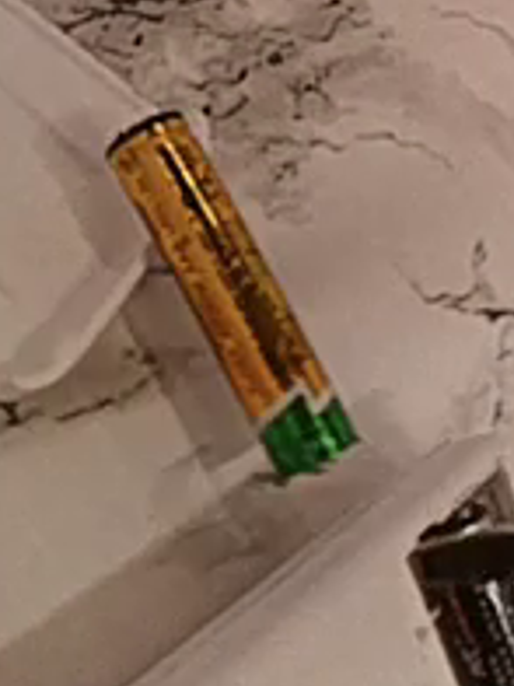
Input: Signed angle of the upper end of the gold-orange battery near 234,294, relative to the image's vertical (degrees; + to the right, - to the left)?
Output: -29
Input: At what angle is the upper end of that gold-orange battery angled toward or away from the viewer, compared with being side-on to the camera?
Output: Away from the viewer by 5°.
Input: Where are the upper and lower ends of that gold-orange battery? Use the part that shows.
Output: 135,125 and 325,467
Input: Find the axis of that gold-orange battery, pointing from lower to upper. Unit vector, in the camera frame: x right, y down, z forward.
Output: x=-0.48, y=-0.88, z=0.05
